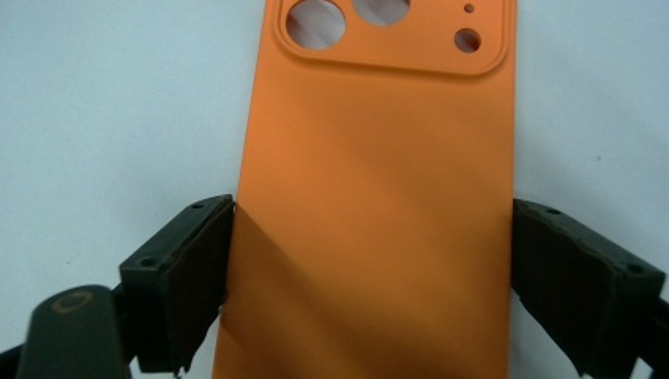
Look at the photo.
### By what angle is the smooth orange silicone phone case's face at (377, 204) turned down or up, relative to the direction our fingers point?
27 degrees up

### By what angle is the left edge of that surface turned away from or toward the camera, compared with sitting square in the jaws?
1 degree away

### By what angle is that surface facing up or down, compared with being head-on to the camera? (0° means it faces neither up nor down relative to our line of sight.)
6 degrees up

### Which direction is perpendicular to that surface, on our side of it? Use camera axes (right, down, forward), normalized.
x=-0.02, y=-0.15, z=-0.99

